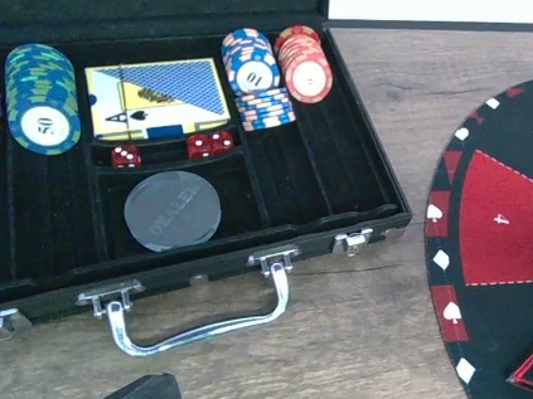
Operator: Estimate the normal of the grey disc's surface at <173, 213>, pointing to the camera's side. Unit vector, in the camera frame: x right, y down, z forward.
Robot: (-0.01, -0.53, -0.85)
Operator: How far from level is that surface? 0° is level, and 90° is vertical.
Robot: 1°
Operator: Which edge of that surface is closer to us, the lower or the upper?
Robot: the lower edge
